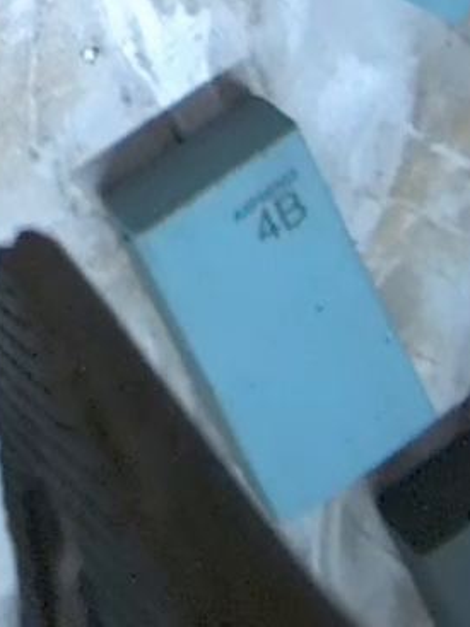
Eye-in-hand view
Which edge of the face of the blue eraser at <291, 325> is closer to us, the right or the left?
left
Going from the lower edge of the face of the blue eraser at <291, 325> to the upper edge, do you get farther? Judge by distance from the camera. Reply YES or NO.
NO
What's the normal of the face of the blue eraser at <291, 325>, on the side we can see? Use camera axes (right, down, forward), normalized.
x=0.48, y=0.49, z=-0.73
